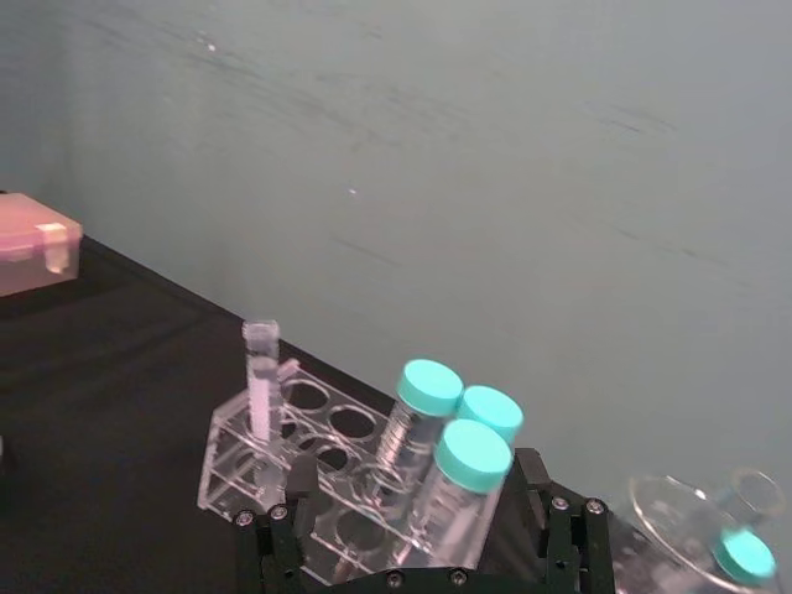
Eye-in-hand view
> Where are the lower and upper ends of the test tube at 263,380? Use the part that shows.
268,442 and 260,320
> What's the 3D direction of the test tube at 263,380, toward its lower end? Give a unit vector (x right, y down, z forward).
x=-0.04, y=0.94, z=0.34
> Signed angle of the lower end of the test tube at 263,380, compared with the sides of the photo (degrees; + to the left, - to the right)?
-4
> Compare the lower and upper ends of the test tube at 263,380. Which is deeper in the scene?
the lower end
